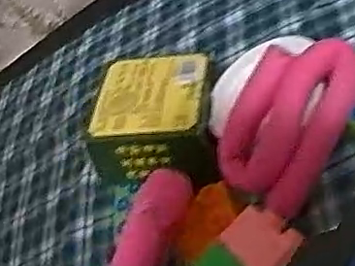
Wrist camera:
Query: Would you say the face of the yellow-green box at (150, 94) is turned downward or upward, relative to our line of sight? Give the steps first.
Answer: Normal (right, down, forward): [-0.25, -0.72, -0.65]
Result: up
